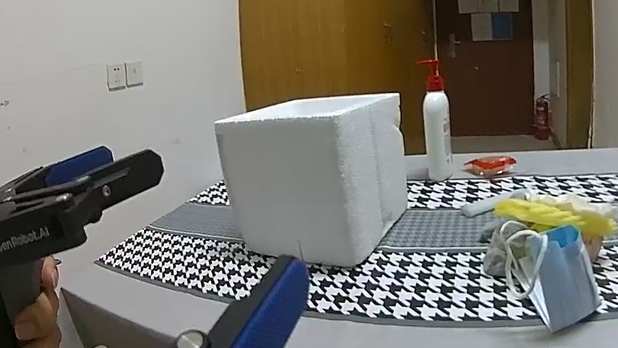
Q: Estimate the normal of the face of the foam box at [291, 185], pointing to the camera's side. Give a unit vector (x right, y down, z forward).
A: (-0.54, 0.30, -0.79)
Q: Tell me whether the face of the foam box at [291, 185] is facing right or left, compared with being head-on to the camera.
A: Left
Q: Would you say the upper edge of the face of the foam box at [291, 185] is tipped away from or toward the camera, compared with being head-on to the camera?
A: Toward
